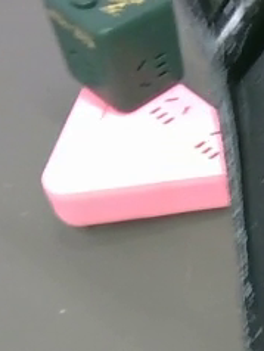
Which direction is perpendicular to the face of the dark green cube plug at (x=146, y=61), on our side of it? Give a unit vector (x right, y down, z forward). [0.57, 0.50, -0.65]
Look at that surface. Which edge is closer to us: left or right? left
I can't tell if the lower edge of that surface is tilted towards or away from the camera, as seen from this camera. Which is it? away
